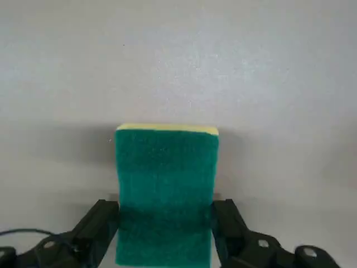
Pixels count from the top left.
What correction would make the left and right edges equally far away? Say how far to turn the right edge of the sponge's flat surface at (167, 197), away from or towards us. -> turn it 4° away from us
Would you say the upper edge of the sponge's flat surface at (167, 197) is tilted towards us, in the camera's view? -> yes
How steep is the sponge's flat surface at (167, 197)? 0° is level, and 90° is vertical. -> 1°
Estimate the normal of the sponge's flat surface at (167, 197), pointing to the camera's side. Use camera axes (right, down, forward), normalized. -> [-0.02, 0.12, -0.99]
